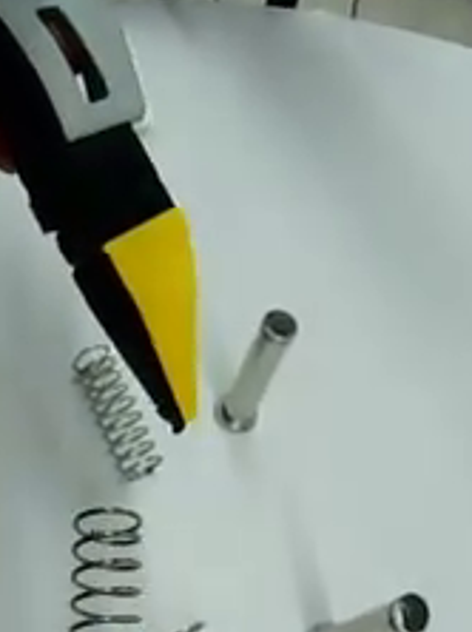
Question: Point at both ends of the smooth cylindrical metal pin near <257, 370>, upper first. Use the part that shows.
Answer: <285, 311> and <227, 429>

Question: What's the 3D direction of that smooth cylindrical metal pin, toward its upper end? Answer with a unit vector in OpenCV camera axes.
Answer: (0.24, -0.61, -0.75)

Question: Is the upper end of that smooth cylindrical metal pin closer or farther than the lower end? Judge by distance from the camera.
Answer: closer

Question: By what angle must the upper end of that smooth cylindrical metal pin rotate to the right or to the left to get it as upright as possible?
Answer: 0°

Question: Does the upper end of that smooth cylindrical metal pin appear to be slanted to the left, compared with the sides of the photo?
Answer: no

